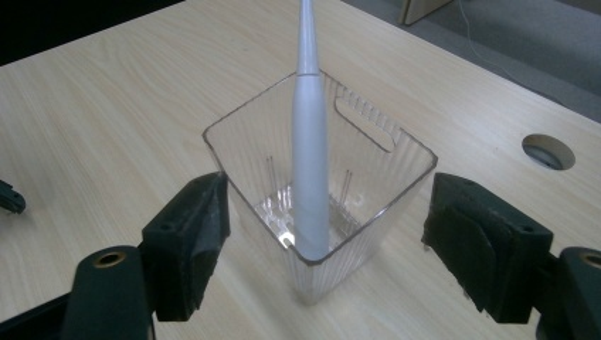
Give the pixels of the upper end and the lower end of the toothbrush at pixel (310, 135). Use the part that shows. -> (307, 0) and (312, 260)
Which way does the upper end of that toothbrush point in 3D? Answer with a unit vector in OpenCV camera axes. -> x=-0.02, y=-1.00, z=-0.07
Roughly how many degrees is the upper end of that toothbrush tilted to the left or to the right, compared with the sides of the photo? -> to the left by 1 degree
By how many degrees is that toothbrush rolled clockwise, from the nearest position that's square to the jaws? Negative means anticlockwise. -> -2
